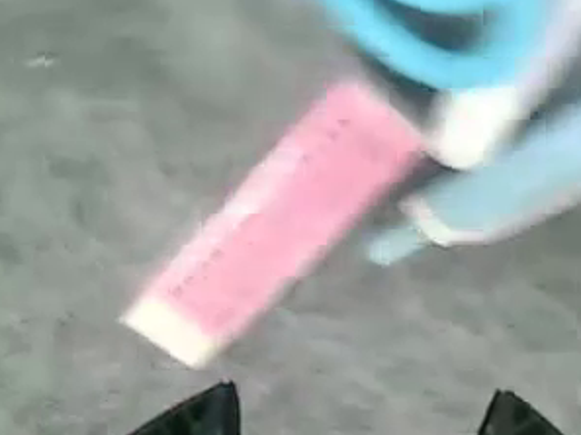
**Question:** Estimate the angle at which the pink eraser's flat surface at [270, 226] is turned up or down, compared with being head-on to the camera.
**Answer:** down by 25 deg

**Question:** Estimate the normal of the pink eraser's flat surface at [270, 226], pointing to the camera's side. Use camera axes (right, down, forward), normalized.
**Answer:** x=-0.05, y=0.41, z=-0.91

